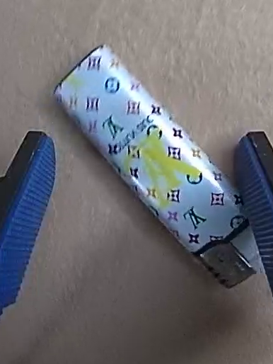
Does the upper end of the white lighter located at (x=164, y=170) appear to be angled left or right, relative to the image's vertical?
left
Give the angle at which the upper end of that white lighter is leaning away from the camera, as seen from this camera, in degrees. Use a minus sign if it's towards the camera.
-1
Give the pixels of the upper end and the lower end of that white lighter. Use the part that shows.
(x=78, y=62) and (x=253, y=273)
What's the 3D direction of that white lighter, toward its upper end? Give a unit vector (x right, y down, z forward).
[-0.62, -0.78, 0.00]
